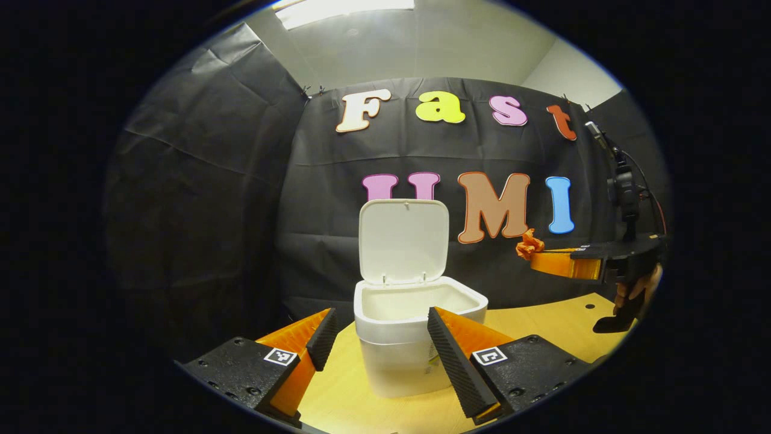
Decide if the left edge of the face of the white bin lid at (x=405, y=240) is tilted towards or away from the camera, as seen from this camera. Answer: towards
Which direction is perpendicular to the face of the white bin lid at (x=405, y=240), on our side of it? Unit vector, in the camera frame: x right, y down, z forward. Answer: [0.12, 0.06, -0.99]
